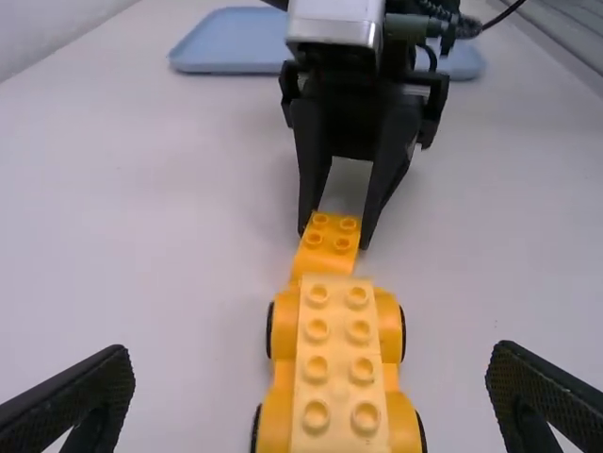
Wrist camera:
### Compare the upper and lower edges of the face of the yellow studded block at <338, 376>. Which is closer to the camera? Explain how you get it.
Normal (right, down, forward): [0.01, -0.74, -0.67]
Result: Lower

